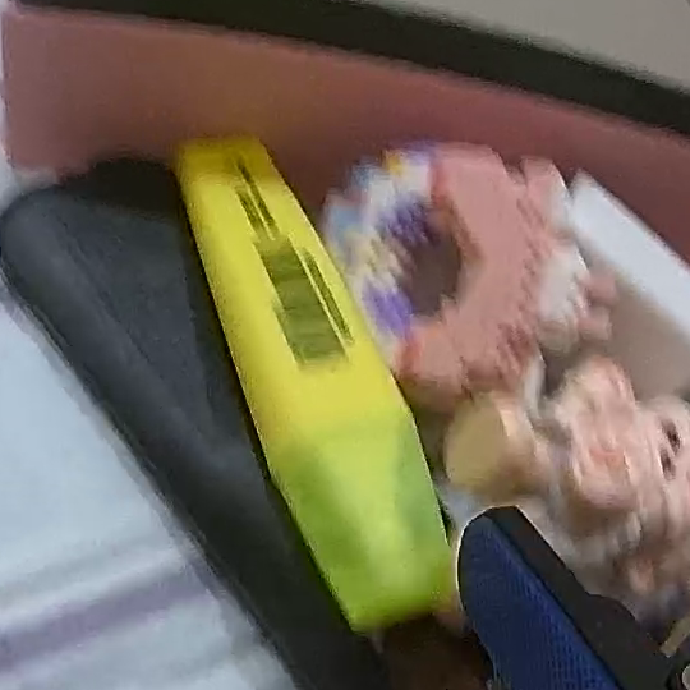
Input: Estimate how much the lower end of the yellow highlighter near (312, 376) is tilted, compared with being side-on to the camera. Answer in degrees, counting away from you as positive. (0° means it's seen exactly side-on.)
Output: -29
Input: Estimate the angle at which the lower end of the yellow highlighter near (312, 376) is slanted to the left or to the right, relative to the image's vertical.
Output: 22 degrees to the right.
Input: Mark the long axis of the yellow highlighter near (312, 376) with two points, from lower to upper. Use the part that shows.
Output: (406, 620) and (207, 135)
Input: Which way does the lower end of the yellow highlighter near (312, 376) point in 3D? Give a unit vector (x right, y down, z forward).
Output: [0.37, 0.81, -0.46]
